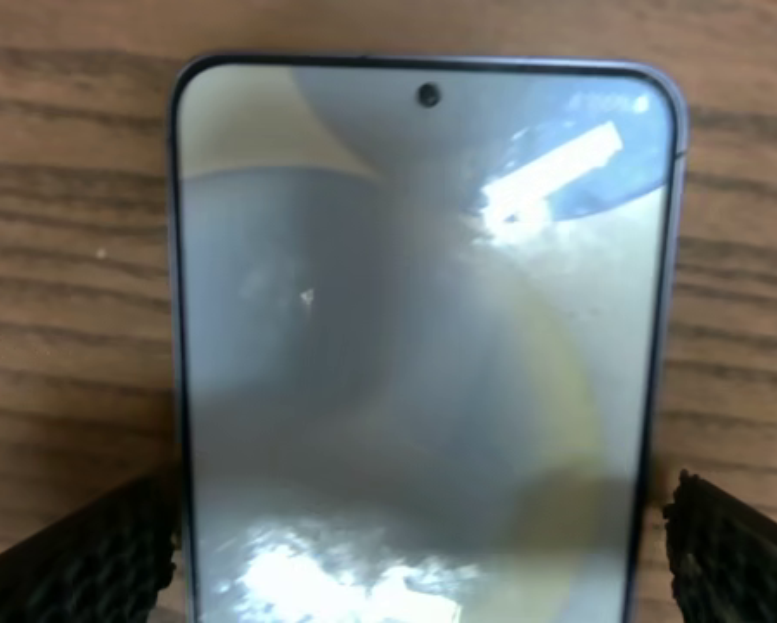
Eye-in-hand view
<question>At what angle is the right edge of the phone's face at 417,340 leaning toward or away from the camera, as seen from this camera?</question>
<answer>away by 3 deg</answer>
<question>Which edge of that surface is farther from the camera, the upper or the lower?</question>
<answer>lower</answer>
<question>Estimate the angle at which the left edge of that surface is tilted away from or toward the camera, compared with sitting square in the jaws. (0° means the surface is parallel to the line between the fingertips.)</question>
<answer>toward by 2 deg</answer>
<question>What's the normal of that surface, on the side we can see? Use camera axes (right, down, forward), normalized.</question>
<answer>x=0.00, y=0.16, z=-0.99</answer>
